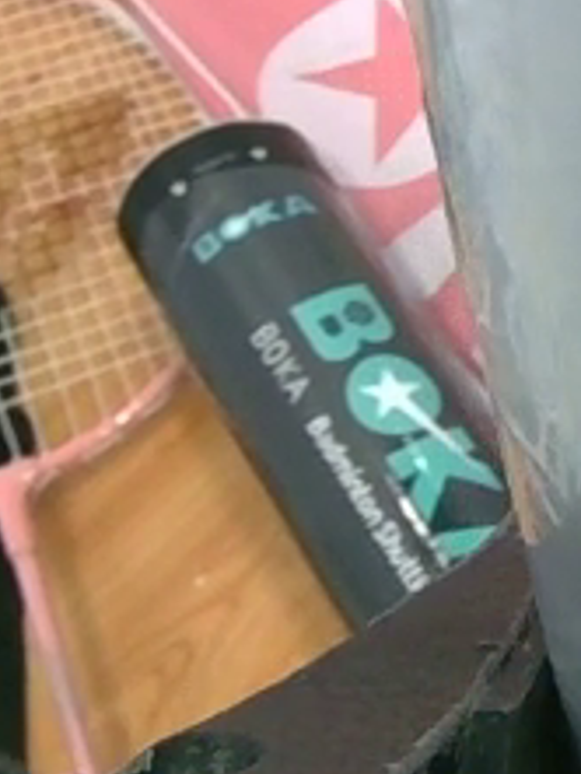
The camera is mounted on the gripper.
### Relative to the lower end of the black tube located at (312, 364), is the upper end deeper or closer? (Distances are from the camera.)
deeper

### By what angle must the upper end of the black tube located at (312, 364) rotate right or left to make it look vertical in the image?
turn it right by 30 degrees

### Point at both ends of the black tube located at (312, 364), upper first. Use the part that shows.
(181, 139) and (439, 580)

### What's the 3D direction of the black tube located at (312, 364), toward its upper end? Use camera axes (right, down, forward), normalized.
[-0.40, -0.73, 0.56]

